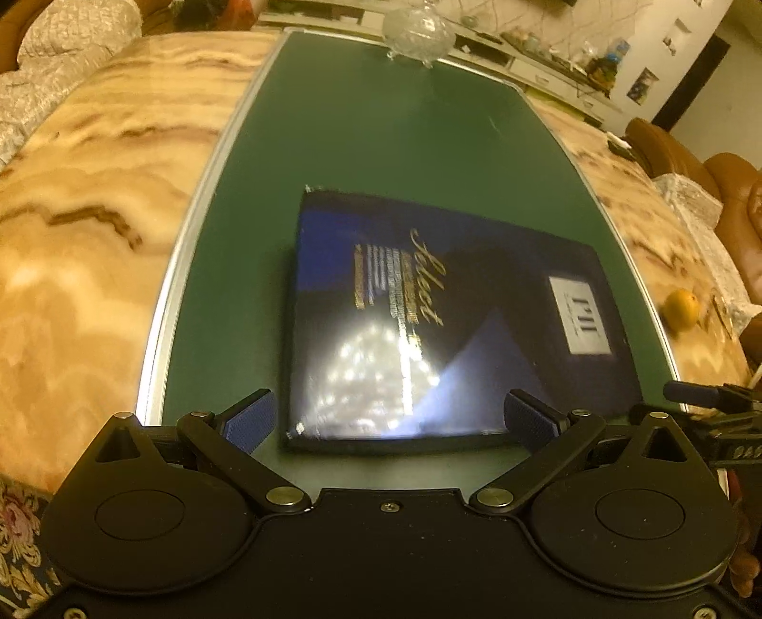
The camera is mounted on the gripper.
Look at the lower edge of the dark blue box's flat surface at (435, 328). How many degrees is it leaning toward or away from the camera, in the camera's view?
toward by 29 deg
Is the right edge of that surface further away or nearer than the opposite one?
further away
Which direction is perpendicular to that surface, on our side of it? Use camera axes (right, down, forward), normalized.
(0.27, -0.49, -0.83)
